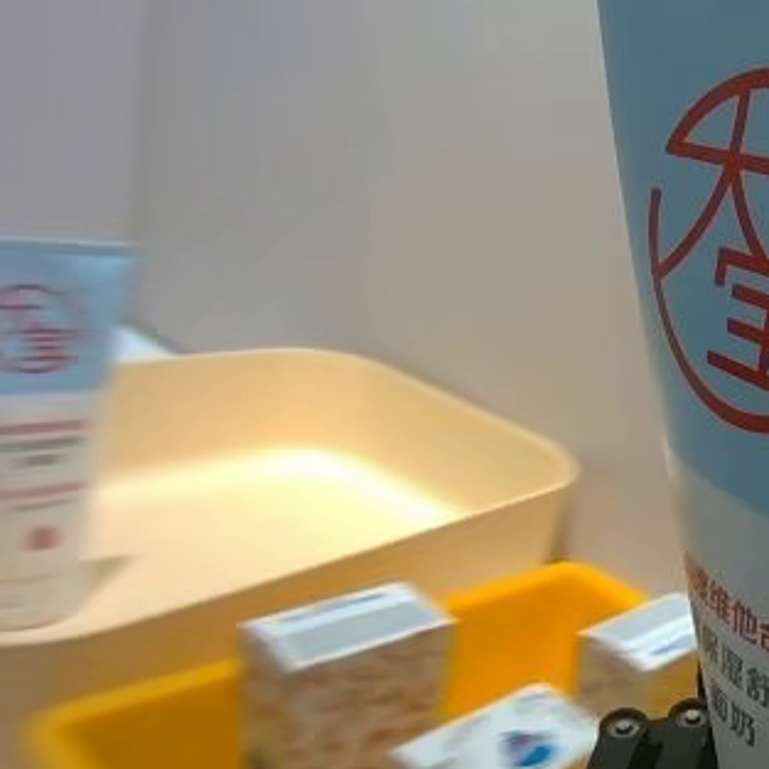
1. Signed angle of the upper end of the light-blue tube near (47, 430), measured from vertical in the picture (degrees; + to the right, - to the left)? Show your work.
Ends: upper (64, 236); lower (31, 627)
Result: 5
